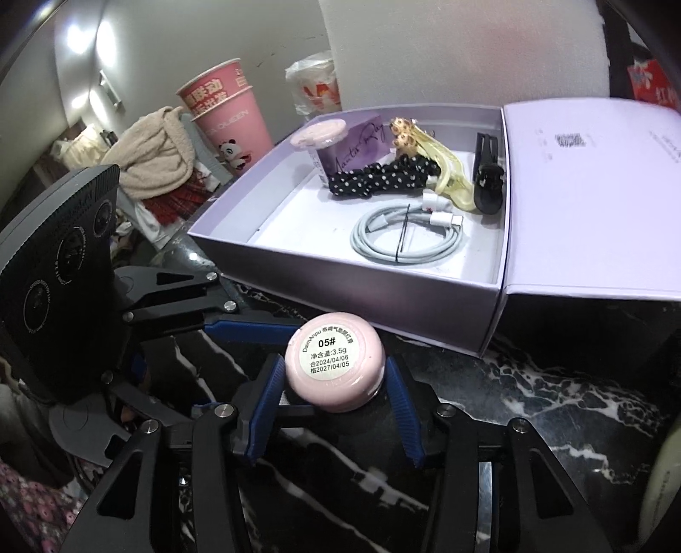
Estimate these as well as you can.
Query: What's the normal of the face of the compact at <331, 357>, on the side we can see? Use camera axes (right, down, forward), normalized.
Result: [-0.26, -0.63, -0.73]
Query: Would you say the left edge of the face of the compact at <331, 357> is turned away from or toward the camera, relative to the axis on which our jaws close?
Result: Away.
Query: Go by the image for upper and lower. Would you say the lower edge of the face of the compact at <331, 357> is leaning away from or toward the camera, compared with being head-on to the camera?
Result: Toward.
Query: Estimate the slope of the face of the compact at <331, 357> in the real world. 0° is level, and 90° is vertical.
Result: 3°.
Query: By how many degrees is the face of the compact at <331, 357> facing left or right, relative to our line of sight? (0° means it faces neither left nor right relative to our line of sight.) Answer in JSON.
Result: {"direction": "left", "degrees": 18}
